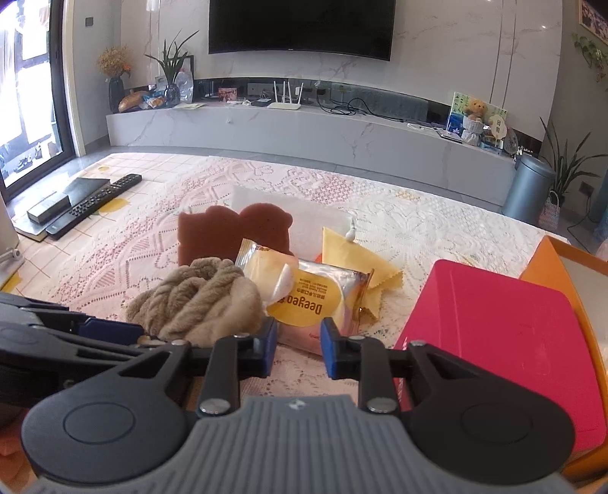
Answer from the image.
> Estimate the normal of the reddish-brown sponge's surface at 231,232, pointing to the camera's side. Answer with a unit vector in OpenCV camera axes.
(0.14, -0.05, -0.99)
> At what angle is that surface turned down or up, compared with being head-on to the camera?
up by 6 degrees
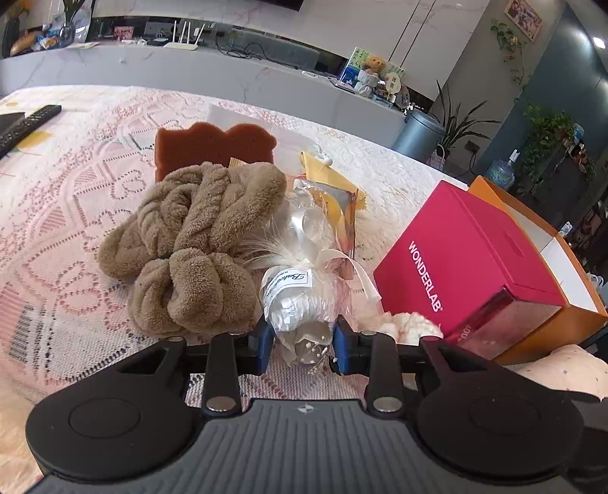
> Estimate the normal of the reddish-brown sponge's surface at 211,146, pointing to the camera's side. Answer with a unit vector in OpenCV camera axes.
(0.57, 0.12, -0.81)
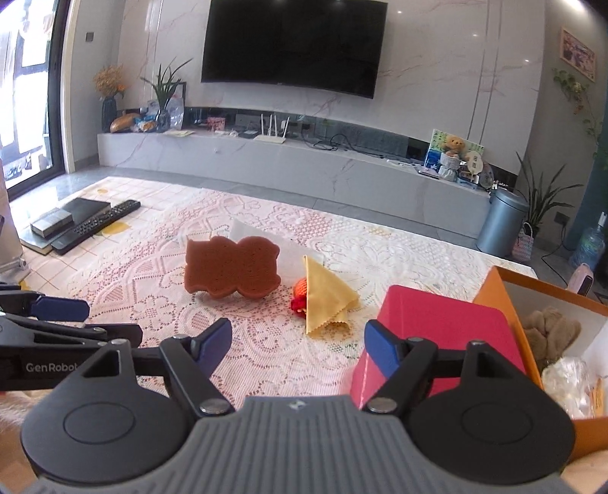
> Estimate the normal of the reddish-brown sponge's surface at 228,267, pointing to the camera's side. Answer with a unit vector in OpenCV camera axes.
(0.22, -0.18, -0.96)
